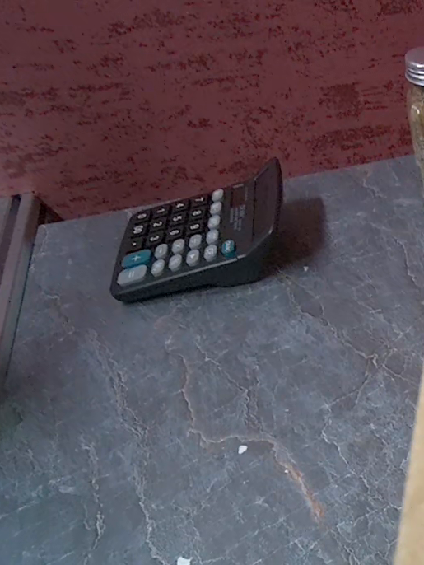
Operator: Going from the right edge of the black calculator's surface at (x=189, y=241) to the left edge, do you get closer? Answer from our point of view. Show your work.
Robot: Normal (right, down, forward): x=-0.48, y=-0.74, z=-0.47
Result: No
